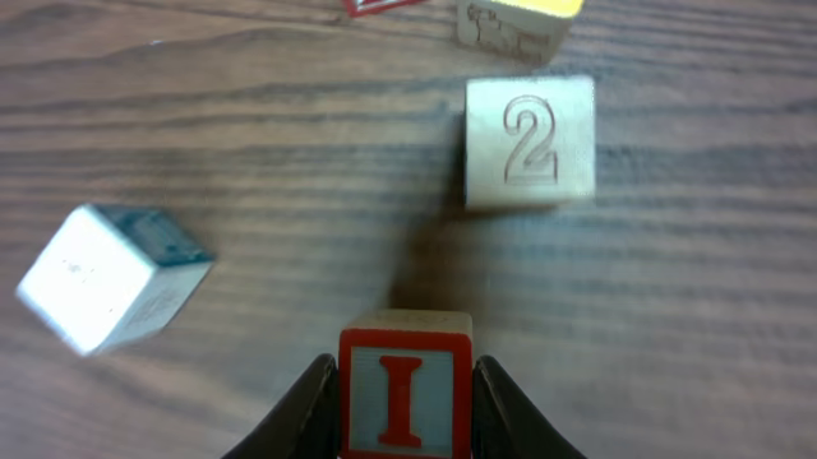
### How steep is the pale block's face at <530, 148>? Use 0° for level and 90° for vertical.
0 degrees

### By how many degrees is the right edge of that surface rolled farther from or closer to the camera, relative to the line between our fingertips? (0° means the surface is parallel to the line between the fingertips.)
closer by 7 degrees

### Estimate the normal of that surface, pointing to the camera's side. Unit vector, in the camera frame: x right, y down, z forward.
[-0.12, 0.01, -0.99]

